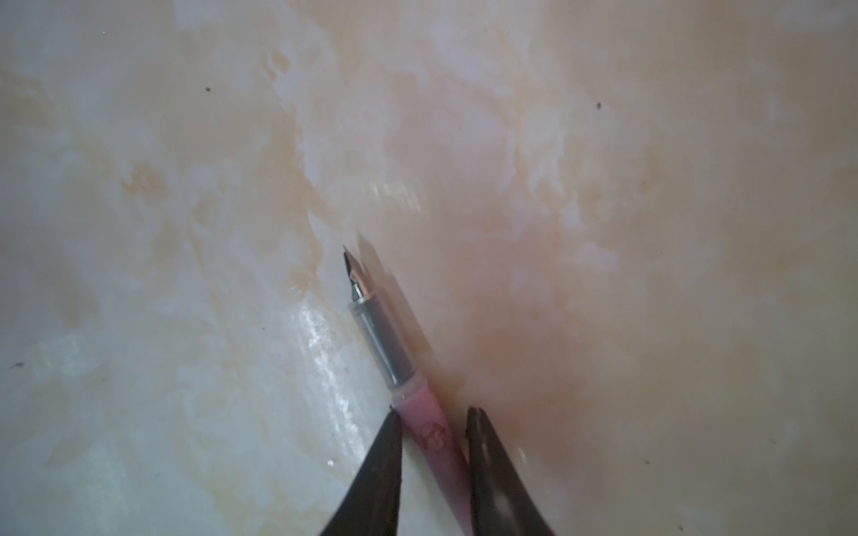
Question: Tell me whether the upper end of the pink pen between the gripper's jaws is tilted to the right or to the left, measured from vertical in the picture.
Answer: Left

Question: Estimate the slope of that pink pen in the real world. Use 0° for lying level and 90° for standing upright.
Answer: 4 deg

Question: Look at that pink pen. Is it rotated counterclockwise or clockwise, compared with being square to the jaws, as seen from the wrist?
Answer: CCW

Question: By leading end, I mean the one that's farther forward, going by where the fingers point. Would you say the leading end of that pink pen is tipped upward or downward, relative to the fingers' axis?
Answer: Up

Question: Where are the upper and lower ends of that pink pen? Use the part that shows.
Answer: 341,253 and 478,529

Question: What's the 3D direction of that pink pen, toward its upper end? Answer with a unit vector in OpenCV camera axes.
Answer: x=-0.47, y=-0.88, z=-0.01

